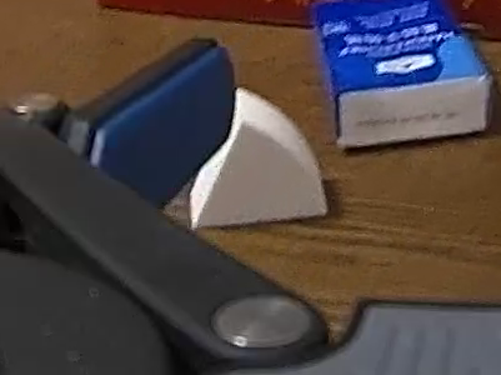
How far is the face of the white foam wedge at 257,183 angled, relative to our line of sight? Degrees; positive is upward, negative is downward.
-33

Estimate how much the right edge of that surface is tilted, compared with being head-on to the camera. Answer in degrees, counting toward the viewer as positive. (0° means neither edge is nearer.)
-2

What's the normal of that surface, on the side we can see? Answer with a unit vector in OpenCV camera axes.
(0.03, 0.55, -0.84)

